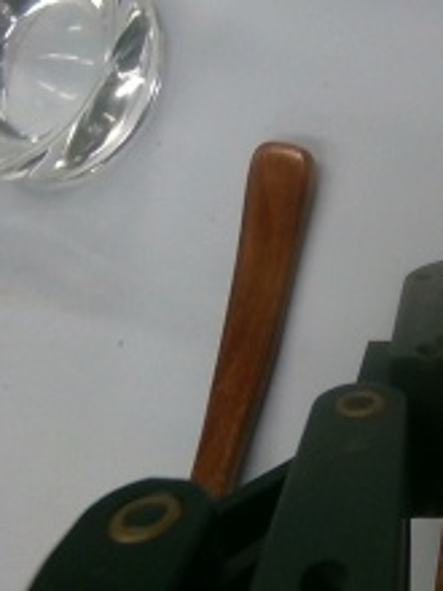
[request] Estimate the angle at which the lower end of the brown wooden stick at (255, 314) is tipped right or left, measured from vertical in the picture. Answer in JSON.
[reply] {"direction": "left", "degrees": 13}
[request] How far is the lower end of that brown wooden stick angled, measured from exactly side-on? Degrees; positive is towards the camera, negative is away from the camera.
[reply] -5
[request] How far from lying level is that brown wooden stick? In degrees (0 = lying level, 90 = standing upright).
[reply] 1 degree.
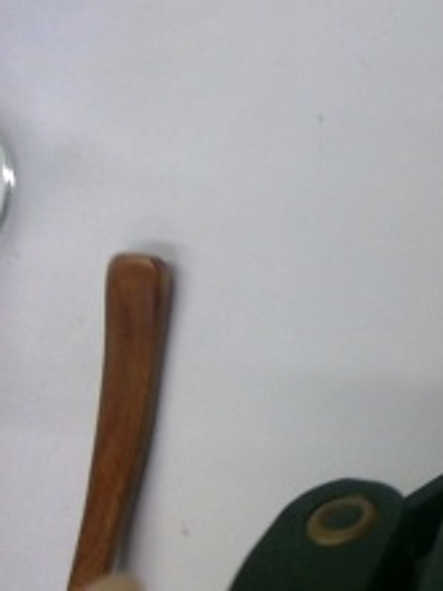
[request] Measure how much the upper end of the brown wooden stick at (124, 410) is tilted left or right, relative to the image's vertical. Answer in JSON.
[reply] {"direction": "right", "degrees": 8}
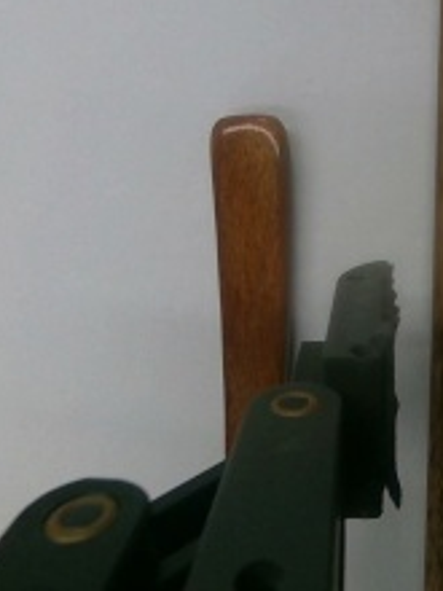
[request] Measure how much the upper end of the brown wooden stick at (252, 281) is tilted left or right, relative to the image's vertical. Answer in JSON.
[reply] {"direction": "none", "degrees": 0}
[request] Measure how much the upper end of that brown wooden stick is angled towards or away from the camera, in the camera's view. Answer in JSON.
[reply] {"direction": "towards", "degrees": 2}
